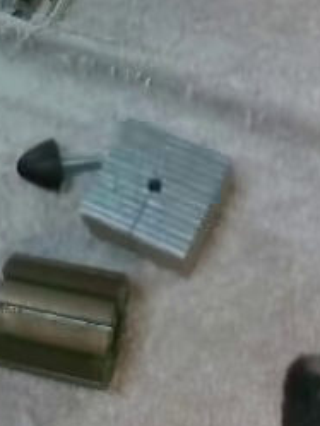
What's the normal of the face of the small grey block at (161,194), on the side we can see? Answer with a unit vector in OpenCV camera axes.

[-0.03, -0.26, -0.96]

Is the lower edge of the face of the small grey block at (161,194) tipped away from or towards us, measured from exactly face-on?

Towards

